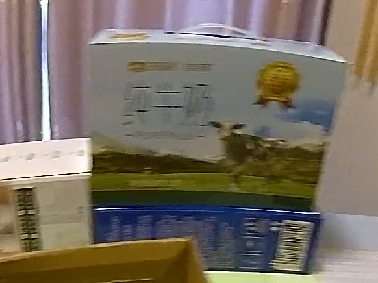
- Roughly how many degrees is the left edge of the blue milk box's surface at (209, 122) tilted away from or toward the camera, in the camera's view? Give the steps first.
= Normal (right, down, forward): [0.04, 0.32, -0.95]
Result: 5 degrees toward
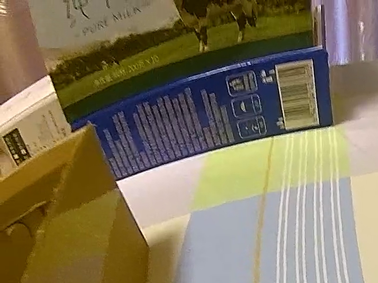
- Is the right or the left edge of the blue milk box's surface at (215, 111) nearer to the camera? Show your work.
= Normal (right, down, forward): [-0.17, 0.49, -0.85]
Result: Right
